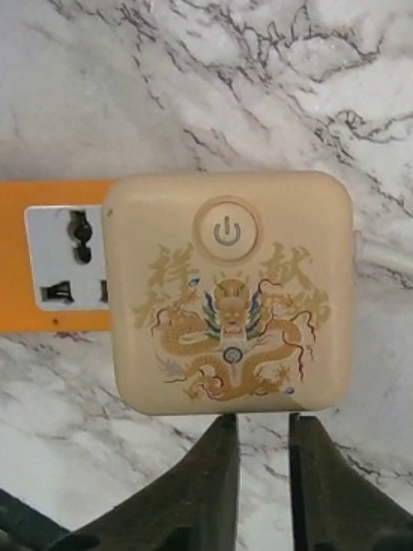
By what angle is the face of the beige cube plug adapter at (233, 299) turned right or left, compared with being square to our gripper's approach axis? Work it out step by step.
Normal (right, down, forward): [-0.10, 0.12, -0.99]
Fingers: [0.09, -0.67, 0.73]
Result: right by 3°

